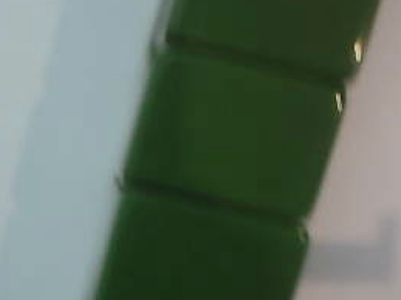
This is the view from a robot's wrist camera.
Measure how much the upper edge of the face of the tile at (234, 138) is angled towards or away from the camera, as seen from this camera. 4 deg away
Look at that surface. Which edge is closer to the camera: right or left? Left
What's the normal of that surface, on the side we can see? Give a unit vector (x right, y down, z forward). [0.17, -0.06, -0.98]
